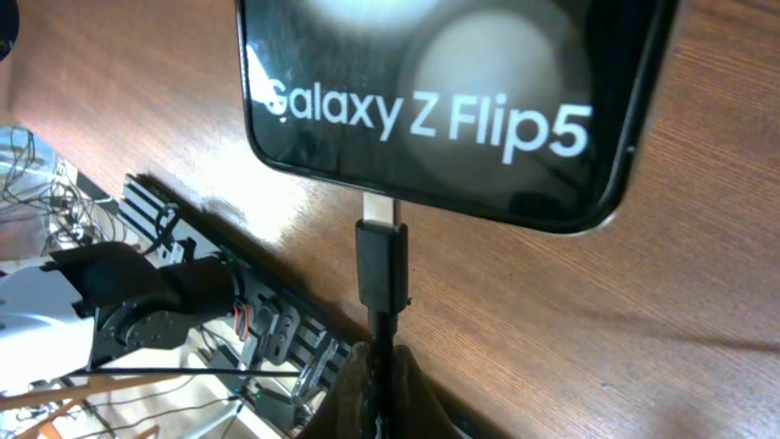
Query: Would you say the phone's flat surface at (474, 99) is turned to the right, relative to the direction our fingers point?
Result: no
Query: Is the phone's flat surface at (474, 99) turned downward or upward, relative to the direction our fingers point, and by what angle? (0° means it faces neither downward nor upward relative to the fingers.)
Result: up by 5 degrees
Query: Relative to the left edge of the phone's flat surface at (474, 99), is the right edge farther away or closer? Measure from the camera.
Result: closer
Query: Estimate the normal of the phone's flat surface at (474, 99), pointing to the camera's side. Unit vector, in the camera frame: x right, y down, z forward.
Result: (-0.48, 0.29, -0.83)
